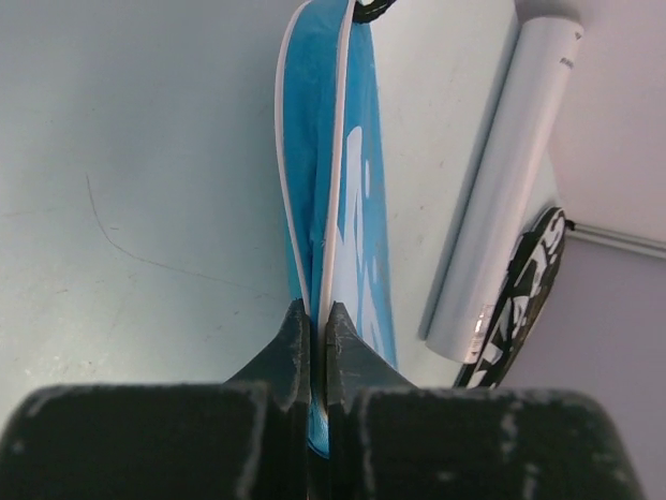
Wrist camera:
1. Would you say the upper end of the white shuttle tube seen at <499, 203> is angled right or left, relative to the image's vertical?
Right.
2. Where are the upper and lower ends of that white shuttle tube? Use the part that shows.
<557, 17> and <450, 359>
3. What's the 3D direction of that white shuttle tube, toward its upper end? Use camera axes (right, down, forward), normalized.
x=0.24, y=-0.96, z=-0.14
